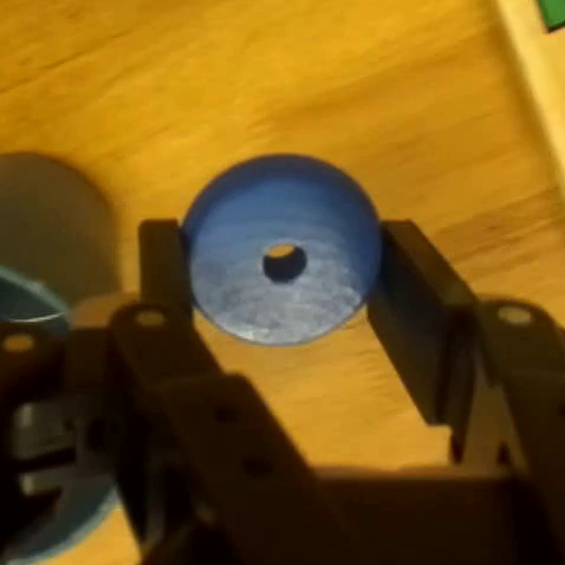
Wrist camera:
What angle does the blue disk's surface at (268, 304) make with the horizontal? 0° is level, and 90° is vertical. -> 7 deg
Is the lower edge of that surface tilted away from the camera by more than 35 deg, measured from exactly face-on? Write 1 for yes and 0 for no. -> 0
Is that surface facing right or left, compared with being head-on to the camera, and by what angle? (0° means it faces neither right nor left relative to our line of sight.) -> 6 deg right
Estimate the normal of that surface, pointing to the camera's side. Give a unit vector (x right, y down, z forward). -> [0.11, 0.34, -0.93]
